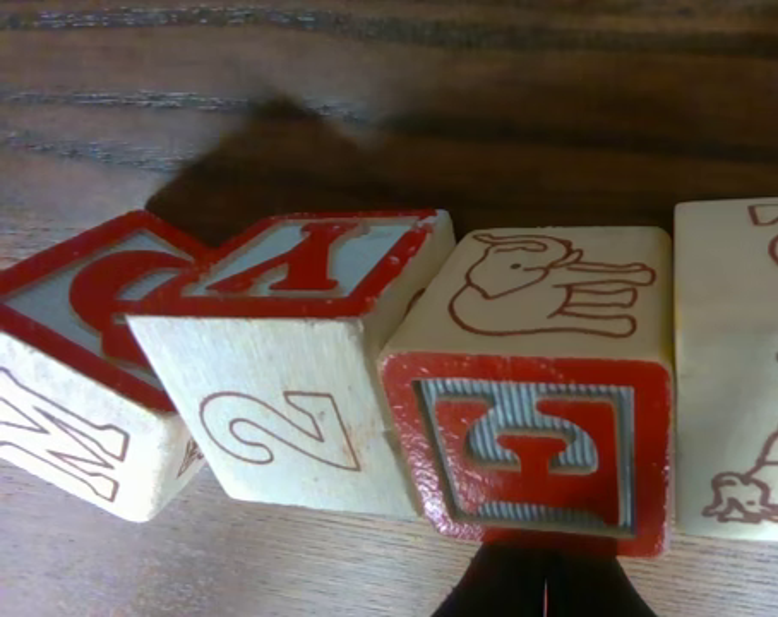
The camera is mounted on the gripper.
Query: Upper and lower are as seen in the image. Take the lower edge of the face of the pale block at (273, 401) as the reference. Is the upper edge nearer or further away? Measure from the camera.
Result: Nearer.
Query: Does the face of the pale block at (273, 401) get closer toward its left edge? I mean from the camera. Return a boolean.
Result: False
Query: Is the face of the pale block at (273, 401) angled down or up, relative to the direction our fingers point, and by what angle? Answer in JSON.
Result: {"direction": "down", "degrees": 7}
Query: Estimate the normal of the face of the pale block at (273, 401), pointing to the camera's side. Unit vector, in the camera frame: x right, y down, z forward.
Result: [-0.40, 0.51, -0.76]
